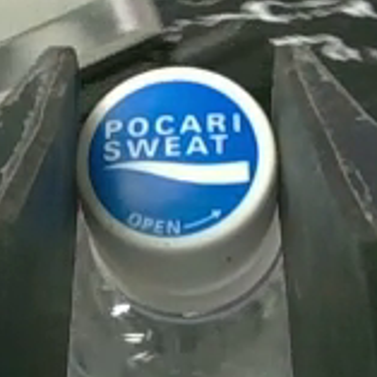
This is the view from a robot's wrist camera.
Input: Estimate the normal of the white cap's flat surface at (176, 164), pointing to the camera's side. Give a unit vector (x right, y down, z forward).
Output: [-0.13, -0.39, -0.91]
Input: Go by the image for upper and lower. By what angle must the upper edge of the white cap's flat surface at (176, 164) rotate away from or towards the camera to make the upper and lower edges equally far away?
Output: turn it 24 degrees towards the camera
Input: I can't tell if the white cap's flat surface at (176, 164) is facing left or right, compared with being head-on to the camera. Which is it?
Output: left
